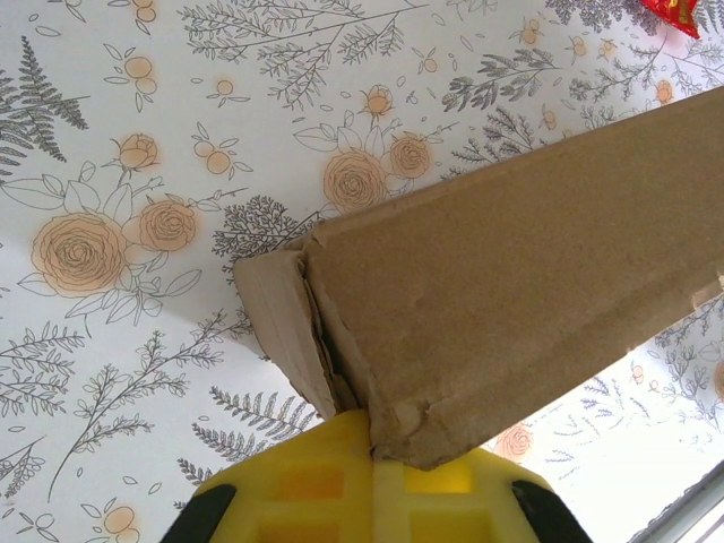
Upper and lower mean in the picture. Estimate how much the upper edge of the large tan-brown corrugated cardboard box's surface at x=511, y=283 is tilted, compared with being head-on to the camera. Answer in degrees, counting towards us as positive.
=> -34
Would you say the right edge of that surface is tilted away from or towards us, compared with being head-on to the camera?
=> away
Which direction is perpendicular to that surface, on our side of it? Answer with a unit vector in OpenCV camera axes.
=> (0.11, -0.54, -0.83)
